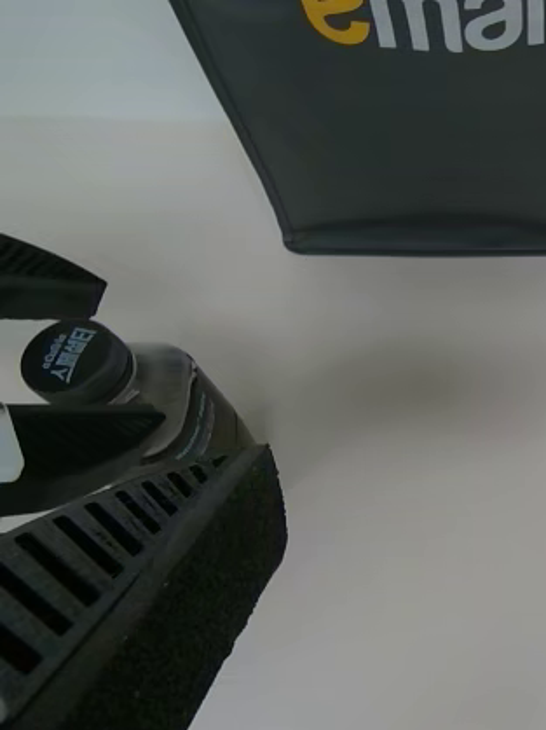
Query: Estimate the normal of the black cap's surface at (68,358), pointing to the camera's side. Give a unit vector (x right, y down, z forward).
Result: [-0.29, -0.46, -0.84]
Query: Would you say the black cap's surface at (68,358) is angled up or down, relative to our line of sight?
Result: Up.
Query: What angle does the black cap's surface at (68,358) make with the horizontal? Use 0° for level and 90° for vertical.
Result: 2 degrees.
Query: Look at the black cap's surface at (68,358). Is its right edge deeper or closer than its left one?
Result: Closer.
